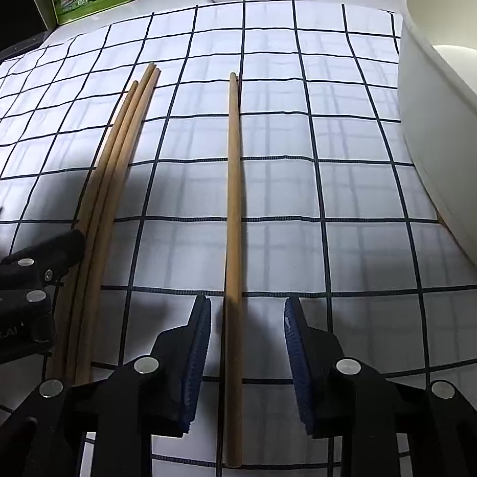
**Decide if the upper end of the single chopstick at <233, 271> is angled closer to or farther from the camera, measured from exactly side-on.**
farther from the camera

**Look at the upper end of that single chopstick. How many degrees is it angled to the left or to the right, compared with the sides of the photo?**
0°

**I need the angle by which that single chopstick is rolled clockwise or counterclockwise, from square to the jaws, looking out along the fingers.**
counterclockwise by 1°

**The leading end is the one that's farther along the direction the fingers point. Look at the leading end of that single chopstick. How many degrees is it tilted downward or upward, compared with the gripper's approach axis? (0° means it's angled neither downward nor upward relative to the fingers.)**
upward by 48°

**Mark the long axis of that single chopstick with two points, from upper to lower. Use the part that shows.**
<236, 72> and <233, 468>

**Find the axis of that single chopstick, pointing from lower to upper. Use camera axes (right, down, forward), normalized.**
[0.00, -0.90, 0.44]

